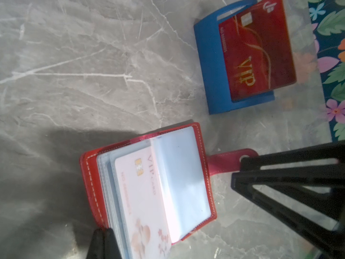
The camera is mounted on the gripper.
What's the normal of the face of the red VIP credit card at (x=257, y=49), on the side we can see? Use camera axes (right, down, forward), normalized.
x=-0.27, y=0.08, z=-0.96

